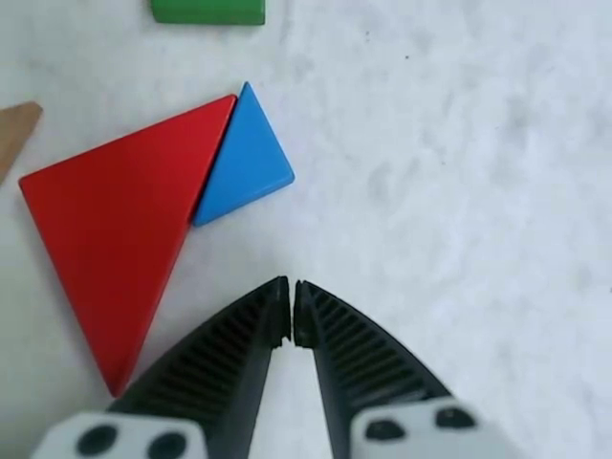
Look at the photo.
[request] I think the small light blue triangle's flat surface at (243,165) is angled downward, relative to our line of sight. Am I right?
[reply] No
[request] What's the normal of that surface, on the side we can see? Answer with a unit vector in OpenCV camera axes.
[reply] [0.10, -0.11, -0.99]
